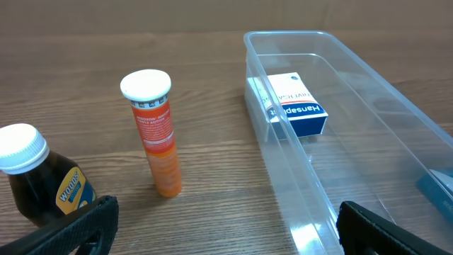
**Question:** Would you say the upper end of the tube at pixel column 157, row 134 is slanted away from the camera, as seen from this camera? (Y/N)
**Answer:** N

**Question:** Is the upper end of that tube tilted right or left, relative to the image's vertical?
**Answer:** left

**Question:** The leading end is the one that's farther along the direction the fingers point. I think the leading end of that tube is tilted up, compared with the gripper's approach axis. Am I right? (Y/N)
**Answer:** N

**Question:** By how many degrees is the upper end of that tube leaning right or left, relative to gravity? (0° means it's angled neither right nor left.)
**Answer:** right by 1°

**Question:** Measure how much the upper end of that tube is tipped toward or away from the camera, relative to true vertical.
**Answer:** toward the camera by 2°

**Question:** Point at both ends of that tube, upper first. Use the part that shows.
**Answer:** column 143, row 69 and column 170, row 197

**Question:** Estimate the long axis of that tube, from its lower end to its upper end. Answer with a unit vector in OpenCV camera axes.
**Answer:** [0.07, -0.70, -0.71]

